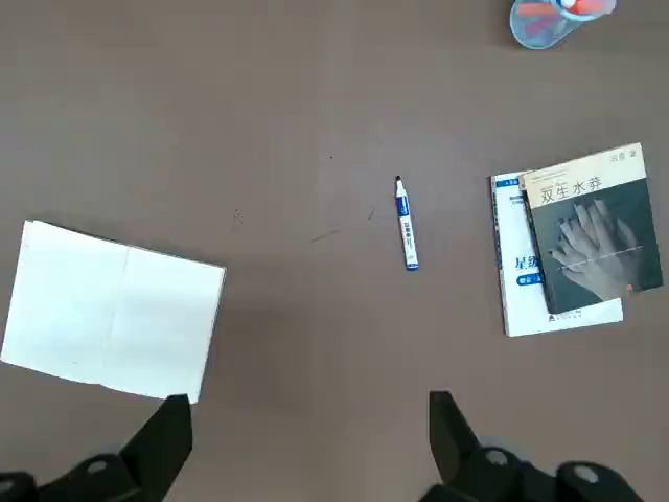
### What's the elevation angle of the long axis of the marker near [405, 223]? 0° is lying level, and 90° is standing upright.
0 deg.

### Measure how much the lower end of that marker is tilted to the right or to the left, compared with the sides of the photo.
Right by 10 deg.

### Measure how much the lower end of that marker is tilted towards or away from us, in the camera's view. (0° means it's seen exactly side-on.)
Away by 3 deg.

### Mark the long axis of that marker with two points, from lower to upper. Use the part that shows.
[413, 270] and [397, 176]

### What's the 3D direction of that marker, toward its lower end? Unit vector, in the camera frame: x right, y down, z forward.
(0.18, 0.98, 0.09)

